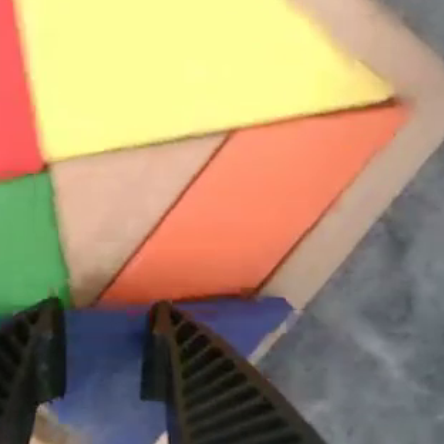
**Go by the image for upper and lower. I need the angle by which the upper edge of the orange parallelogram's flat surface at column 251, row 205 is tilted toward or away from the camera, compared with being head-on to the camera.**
16° toward the camera

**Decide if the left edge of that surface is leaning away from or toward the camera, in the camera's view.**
toward the camera

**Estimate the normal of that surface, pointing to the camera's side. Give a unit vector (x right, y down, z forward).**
x=0.23, y=0.29, z=-0.93

